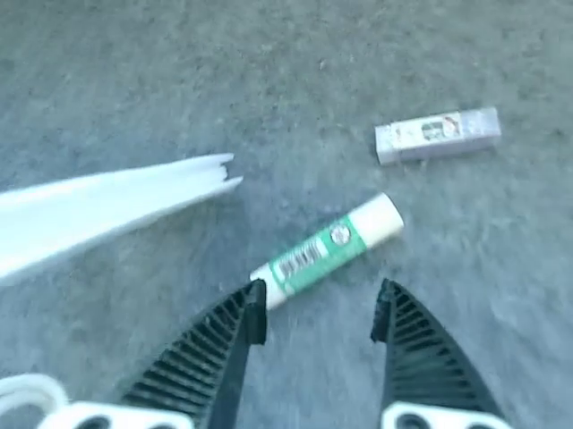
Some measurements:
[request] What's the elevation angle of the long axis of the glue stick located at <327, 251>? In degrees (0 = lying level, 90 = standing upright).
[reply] 1°
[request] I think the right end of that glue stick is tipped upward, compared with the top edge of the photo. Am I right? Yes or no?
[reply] yes
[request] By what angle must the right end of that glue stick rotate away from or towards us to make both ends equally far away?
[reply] turn it 5° away from us
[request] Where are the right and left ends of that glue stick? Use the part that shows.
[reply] <395, 206> and <259, 295>
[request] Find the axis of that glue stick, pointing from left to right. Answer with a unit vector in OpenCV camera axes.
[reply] [0.83, -0.55, -0.12]
